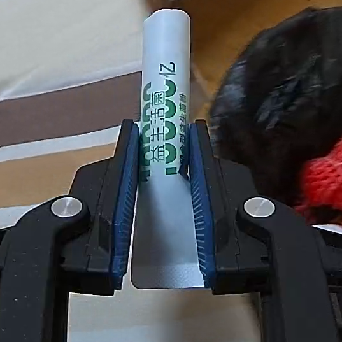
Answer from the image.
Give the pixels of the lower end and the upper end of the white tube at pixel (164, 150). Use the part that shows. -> (162, 288) and (167, 9)
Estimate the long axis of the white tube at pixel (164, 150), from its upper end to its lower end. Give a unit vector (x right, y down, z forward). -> [-0.01, 0.95, -0.31]
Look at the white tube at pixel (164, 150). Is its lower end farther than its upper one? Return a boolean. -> False
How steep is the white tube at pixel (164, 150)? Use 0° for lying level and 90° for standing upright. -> 7 degrees.
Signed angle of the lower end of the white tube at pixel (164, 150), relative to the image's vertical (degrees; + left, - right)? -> 1
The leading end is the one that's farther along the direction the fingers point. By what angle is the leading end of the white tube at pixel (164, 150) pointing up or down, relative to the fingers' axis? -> 38 degrees up.
